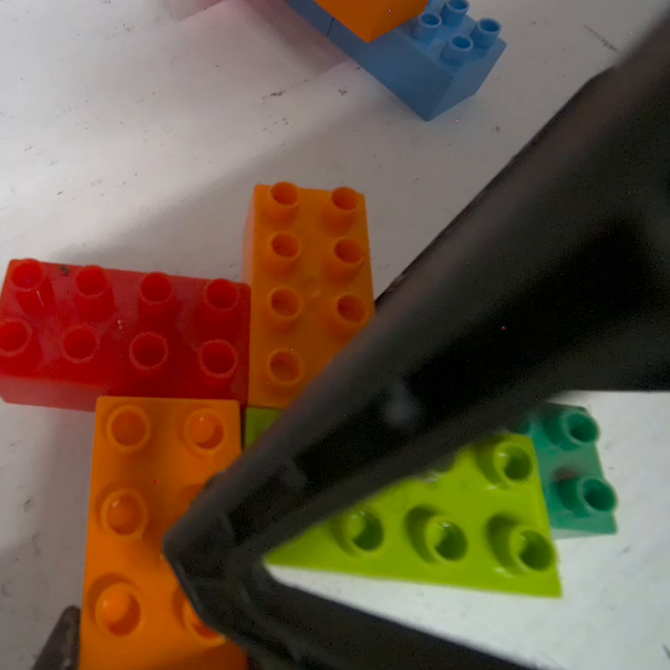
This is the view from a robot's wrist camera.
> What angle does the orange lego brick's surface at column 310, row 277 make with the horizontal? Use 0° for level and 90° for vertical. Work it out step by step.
Normal (right, down, forward): [0.35, -0.46, -0.82]
Up: [0.33, -0.46, -0.82]
Result: 1 degree.
